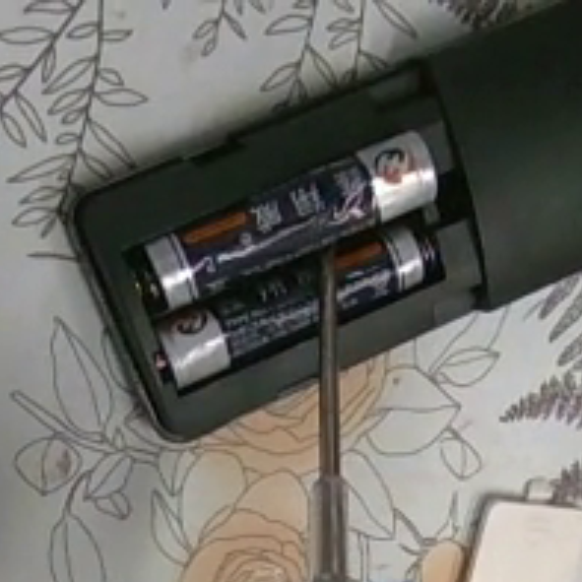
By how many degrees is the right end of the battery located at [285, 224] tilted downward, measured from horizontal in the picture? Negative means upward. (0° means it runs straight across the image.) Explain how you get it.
Ends: right [434, 162]; left [139, 285]
Result: -23
